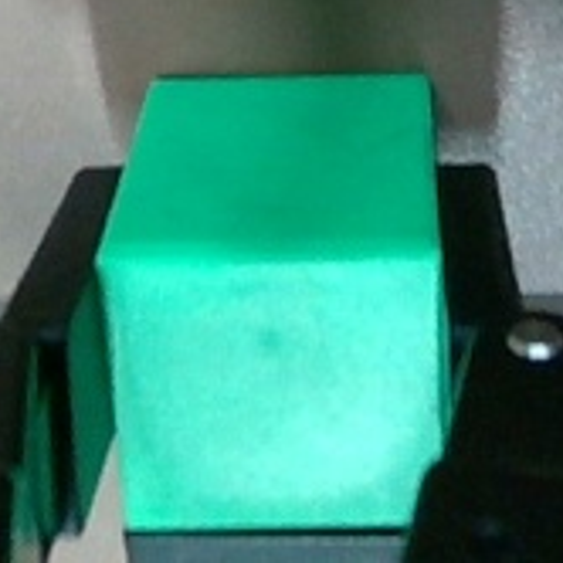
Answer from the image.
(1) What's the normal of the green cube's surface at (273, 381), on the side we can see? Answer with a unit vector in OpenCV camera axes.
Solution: x=-0.06, y=0.61, z=-0.79
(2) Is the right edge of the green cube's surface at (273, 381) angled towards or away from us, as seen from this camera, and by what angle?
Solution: 5 degrees towards us.
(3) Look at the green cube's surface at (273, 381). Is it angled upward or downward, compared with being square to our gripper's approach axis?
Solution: Downward.
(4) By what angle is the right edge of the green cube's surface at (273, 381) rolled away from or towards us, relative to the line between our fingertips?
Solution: 1 degree towards us.
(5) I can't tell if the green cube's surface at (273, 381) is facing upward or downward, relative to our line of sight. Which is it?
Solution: Downward.
